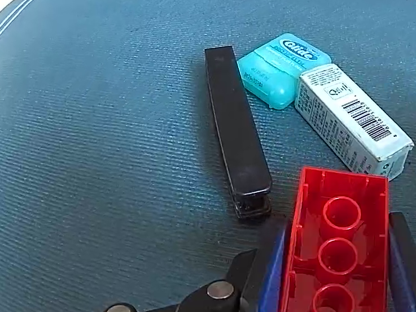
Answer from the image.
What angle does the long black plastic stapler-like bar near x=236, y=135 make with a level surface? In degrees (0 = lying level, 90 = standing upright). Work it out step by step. Ends: upper x=216, y=46; lower x=261, y=222
Axis, lower to upper (right, down, forward): (-0.14, -0.77, 0.62)
Up: (-0.11, -0.62, -0.77)
Result: 1°
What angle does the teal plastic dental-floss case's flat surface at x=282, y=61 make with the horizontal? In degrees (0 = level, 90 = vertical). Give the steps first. Normal (right, down, forward): (-0.08, -0.59, -0.80)
Up: (-0.11, -0.62, -0.77)
Result: 3°
